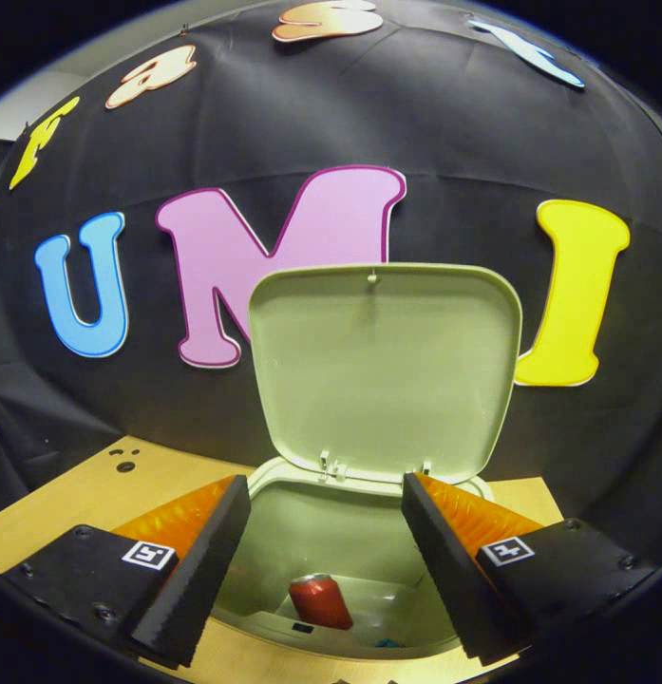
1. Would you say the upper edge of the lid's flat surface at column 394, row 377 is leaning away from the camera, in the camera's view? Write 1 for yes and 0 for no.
0
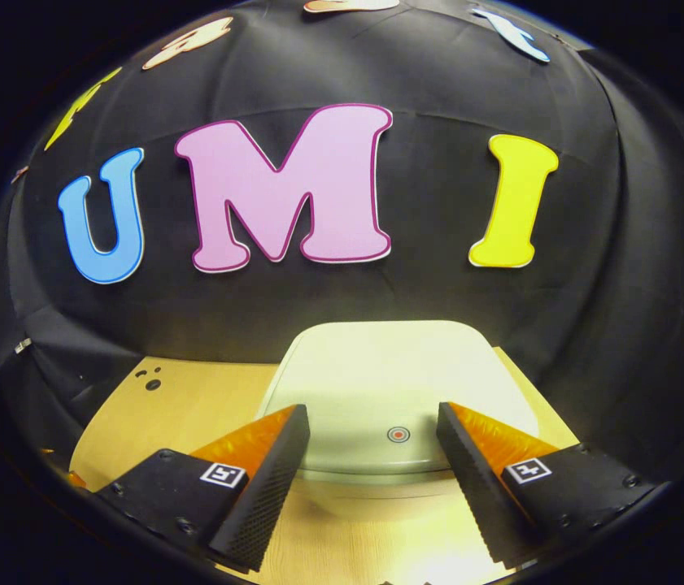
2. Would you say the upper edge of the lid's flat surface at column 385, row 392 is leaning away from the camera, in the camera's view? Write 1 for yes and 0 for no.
1
